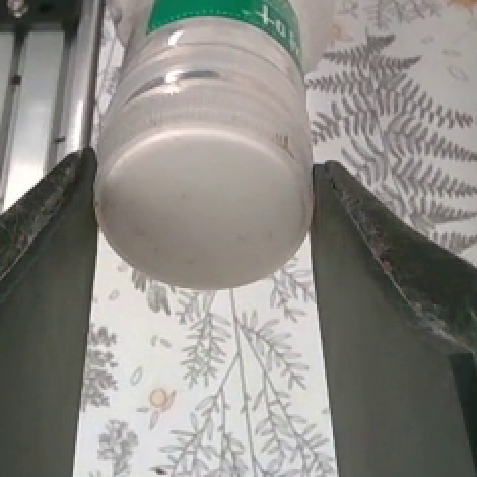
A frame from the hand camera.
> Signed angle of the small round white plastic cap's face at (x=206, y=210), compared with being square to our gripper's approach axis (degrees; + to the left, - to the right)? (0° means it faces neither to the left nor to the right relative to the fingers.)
0
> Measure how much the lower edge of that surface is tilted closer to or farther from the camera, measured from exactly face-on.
Farther from the camera by 40°.
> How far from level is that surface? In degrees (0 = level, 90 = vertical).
60°.
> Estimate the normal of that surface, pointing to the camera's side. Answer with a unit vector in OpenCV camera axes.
[0.01, 0.67, -0.74]
